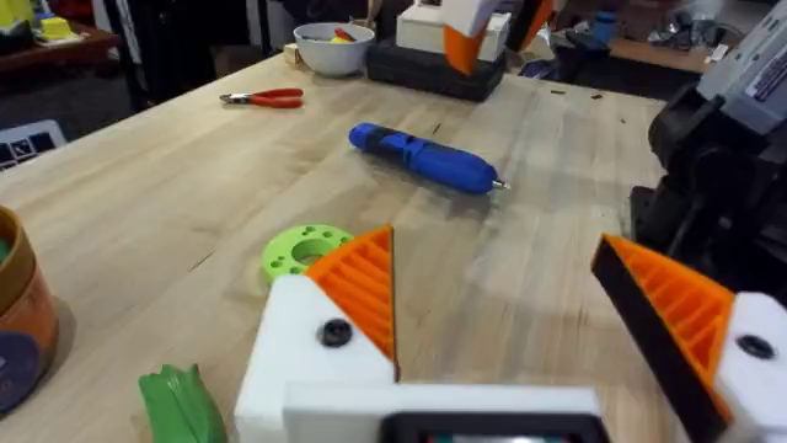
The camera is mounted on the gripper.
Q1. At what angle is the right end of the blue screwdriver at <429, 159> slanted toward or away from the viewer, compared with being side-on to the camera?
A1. 28 deg toward the viewer

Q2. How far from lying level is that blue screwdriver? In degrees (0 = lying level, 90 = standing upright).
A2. 1 deg

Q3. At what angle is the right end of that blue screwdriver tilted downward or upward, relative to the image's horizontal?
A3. 21 deg downward

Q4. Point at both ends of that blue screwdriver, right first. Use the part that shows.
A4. <509, 189> and <351, 129>

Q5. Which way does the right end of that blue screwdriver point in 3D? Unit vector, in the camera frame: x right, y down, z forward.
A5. x=0.80, y=0.38, z=-0.47

